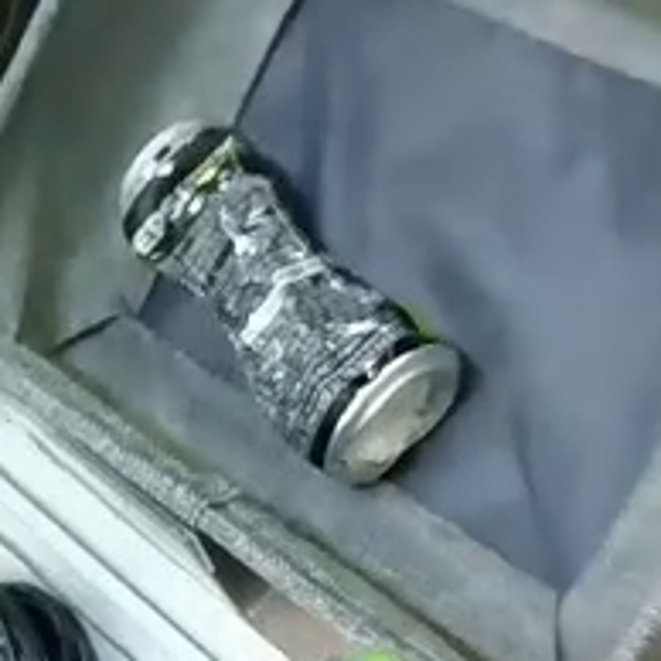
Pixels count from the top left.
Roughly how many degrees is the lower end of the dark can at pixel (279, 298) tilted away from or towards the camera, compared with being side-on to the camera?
25 degrees towards
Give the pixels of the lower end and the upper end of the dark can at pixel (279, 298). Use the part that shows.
(408, 453) and (146, 146)
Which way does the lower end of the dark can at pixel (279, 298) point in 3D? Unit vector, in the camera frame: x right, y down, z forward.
[0.61, 0.70, -0.37]
